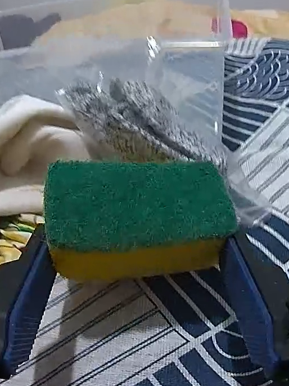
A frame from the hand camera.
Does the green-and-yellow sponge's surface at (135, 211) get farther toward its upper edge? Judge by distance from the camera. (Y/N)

Y

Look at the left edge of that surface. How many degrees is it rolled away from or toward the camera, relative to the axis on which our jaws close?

Toward by 4 deg

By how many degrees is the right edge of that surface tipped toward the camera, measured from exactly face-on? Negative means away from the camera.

-4

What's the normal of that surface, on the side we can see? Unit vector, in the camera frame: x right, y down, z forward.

x=0.08, y=-0.57, z=-0.82

